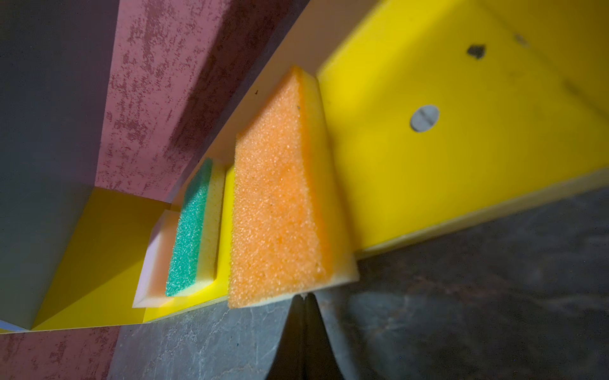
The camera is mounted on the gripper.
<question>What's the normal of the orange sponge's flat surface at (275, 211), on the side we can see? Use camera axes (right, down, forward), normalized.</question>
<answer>[-0.71, -0.25, -0.65]</answer>
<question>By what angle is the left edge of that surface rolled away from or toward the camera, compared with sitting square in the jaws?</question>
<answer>47° away</answer>
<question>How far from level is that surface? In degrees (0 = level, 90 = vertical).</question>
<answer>3°</answer>
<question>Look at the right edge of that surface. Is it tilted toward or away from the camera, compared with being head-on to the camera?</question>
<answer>toward</answer>
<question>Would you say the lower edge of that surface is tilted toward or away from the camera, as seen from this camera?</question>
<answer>toward</answer>
